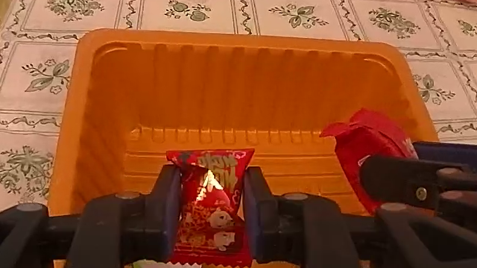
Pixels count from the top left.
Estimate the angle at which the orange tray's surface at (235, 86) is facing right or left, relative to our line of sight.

Right by 7°.

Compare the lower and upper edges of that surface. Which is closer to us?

The upper edge.

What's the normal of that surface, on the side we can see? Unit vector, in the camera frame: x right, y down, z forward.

x=0.11, y=0.62, z=-0.77

